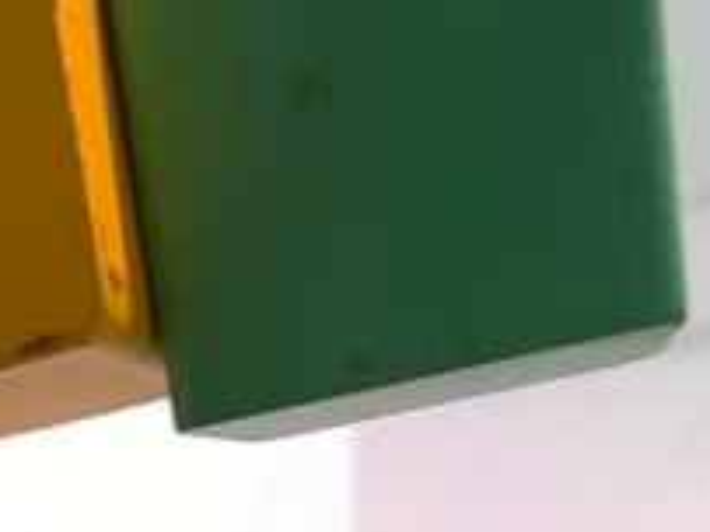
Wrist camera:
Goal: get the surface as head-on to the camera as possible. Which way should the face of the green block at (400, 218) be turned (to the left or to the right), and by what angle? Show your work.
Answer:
Normal (right, down, forward): x=-0.09, y=-0.08, z=-0.99
Result: turn it right by 4°
